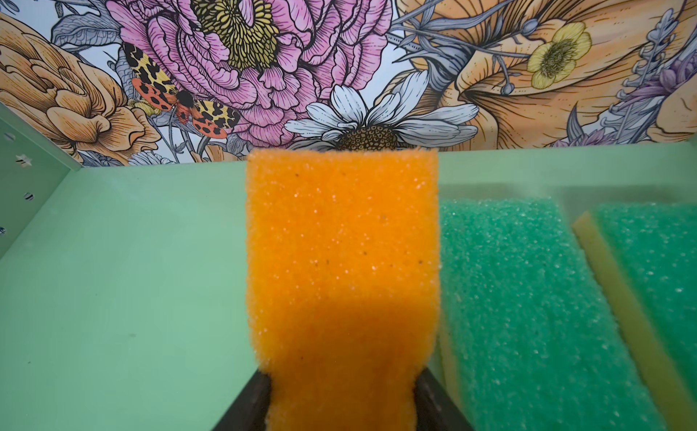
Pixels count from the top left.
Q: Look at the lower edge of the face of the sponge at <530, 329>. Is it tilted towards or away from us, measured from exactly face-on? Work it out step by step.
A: Normal (right, down, forward): [-0.08, -0.56, -0.83]
Result: towards
